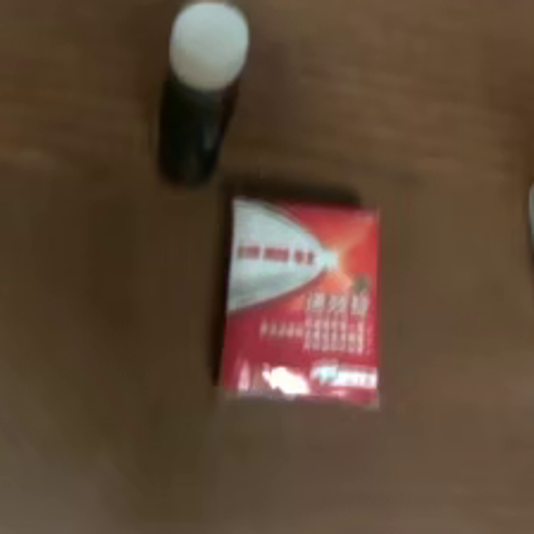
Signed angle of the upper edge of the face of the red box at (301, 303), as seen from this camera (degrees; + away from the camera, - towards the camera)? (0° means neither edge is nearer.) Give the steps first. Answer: Normal (right, down, forward): (0.11, -0.27, -0.96)
Result: 13
